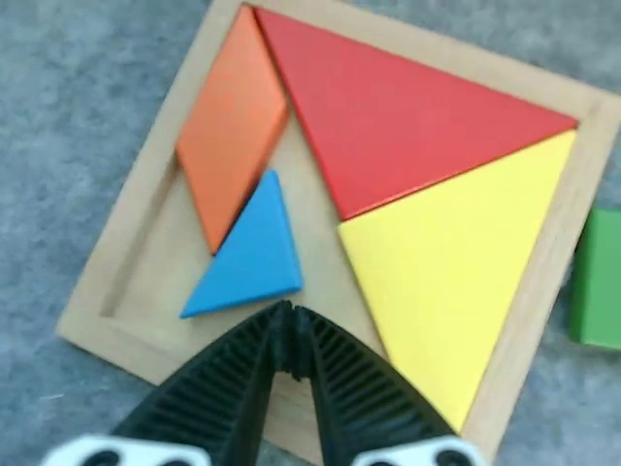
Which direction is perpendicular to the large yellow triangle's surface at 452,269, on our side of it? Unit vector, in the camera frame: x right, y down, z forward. x=-0.09, y=-0.11, z=-0.99
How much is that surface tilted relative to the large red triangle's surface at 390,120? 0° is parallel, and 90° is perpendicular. 2 deg
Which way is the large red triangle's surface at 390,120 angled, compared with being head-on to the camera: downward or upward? up
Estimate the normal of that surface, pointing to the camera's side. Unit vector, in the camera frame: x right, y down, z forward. x=-0.10, y=-0.14, z=-0.99
